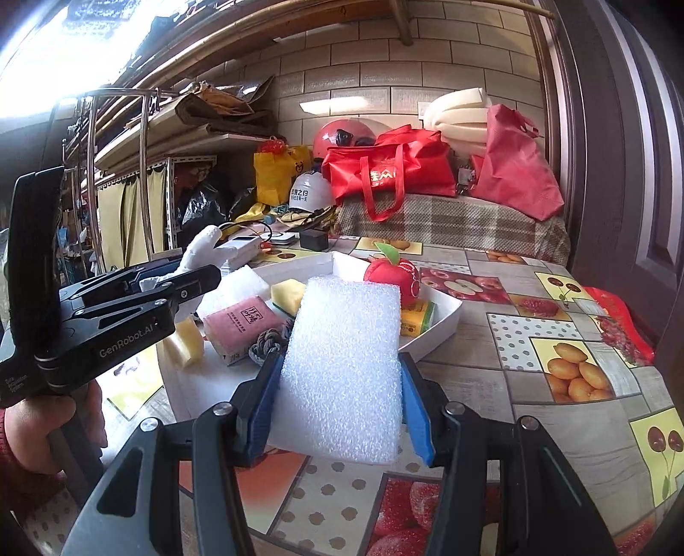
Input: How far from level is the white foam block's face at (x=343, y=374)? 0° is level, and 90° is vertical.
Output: 23 degrees
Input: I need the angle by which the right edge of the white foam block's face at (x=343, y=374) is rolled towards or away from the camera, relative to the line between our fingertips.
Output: towards the camera by 4 degrees
